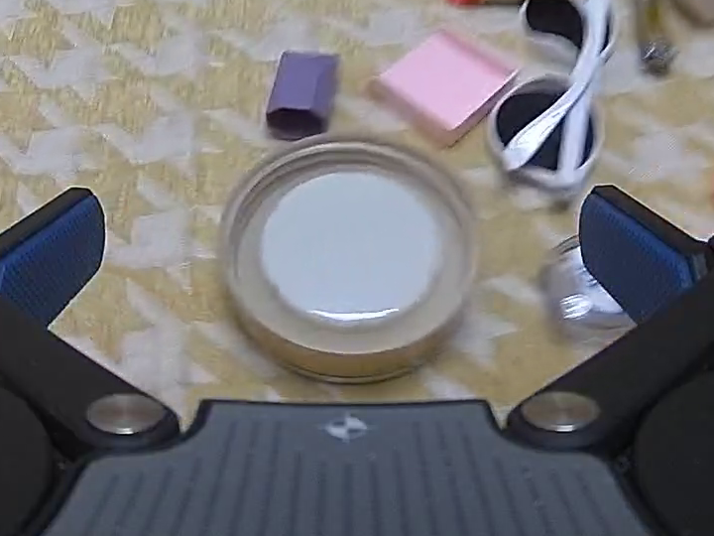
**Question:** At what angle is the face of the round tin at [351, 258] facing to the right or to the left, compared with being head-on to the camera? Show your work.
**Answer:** Normal (right, down, forward): (0.02, -0.46, -0.89)
Result: 1 degree right

